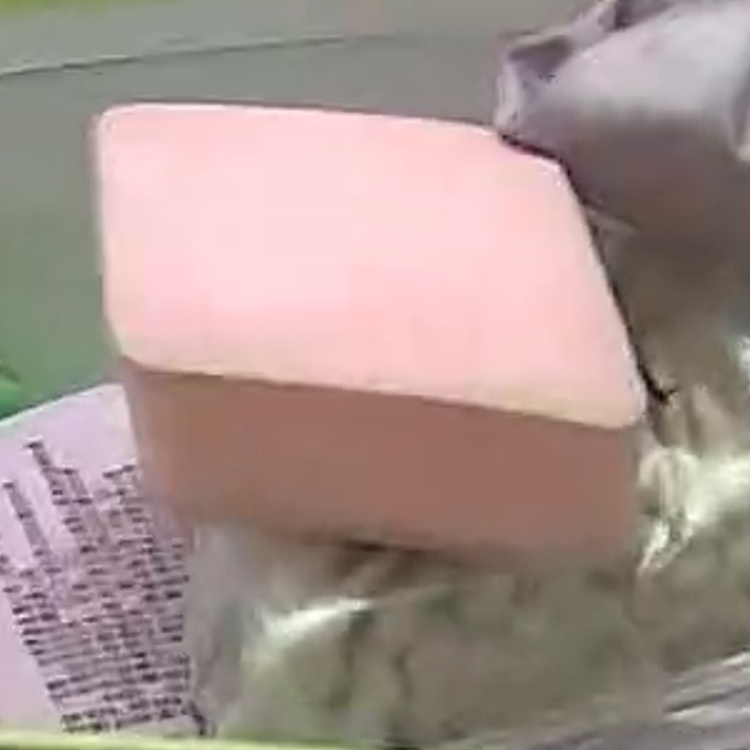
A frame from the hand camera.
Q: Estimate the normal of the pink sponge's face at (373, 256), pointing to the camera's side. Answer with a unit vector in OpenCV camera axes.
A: x=-0.06, y=-0.74, z=-0.67
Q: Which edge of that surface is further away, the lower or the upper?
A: the upper edge
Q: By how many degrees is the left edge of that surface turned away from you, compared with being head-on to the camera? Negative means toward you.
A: 6
